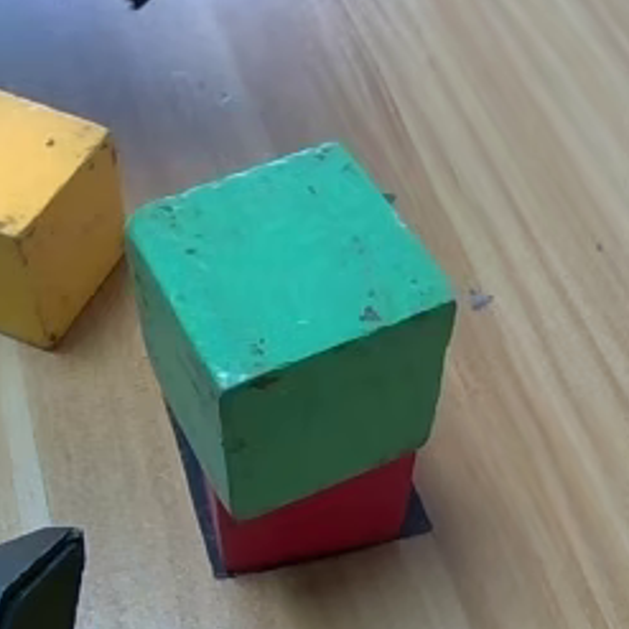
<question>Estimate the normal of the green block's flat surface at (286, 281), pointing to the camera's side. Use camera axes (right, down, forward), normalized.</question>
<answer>(0.00, -0.66, -0.75)</answer>
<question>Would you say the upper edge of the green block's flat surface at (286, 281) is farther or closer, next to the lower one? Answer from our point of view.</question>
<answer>Farther</answer>
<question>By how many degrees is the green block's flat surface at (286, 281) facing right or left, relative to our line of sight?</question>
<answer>Left by 1°</answer>
